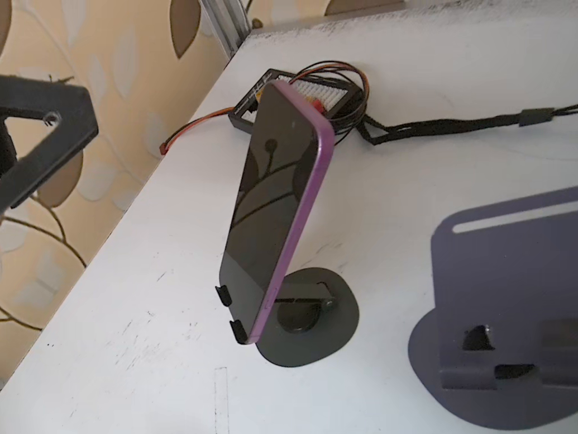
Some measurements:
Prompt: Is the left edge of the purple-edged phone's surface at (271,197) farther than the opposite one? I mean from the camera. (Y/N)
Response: Y

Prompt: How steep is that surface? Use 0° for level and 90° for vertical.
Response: 49°

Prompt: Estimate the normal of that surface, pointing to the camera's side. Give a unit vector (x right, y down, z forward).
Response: x=-0.88, y=-0.01, z=-0.47

